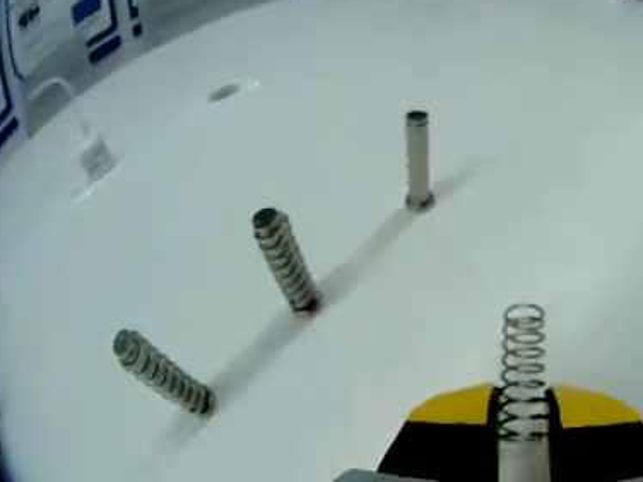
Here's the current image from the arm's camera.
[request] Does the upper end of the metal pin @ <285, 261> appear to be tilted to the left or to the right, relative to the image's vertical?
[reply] Left
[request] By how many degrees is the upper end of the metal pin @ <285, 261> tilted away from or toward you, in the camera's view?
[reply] Toward by 47°
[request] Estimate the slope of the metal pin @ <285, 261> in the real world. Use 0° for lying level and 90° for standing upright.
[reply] 89°
